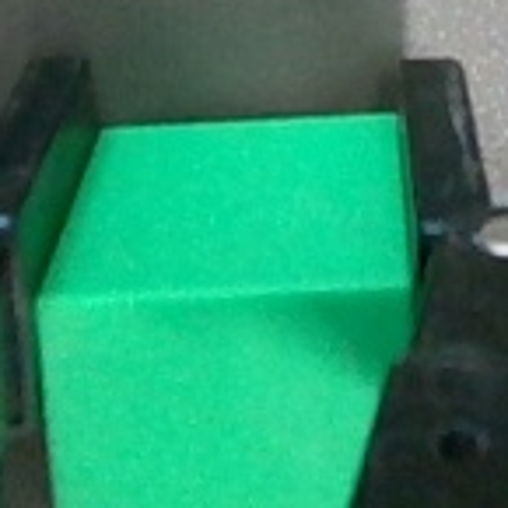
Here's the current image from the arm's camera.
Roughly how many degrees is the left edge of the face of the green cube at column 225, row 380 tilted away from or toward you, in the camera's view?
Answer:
away from me by 4°
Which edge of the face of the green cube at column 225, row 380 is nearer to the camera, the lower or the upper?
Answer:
the upper edge
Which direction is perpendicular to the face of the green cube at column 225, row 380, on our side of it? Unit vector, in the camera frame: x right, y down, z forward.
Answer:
(-0.04, 0.52, -0.86)
